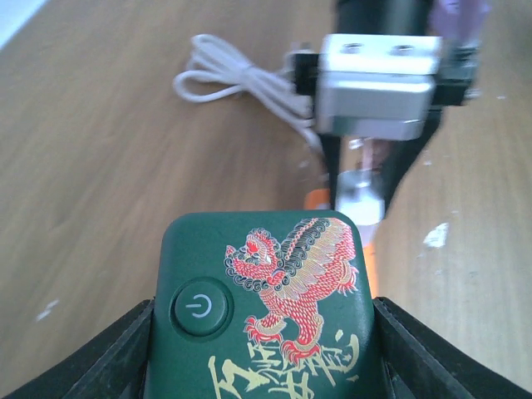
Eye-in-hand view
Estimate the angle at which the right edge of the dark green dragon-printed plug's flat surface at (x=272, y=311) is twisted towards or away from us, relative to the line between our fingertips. 2 degrees away from us
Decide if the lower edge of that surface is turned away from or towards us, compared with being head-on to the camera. towards us
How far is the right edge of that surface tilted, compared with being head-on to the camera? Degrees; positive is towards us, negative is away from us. -3
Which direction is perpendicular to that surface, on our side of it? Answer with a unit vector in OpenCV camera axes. [0.03, -0.51, -0.86]
